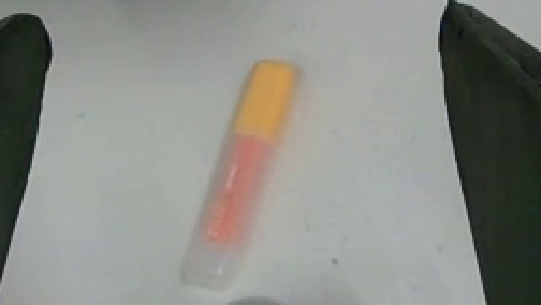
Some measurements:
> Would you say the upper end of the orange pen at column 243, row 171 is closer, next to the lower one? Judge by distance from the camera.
No.
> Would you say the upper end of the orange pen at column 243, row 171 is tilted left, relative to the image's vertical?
No.
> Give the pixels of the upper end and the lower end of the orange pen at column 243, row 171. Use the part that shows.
column 280, row 61 and column 203, row 288
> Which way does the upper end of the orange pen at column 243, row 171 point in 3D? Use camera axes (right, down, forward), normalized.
(0.30, -0.90, 0.31)
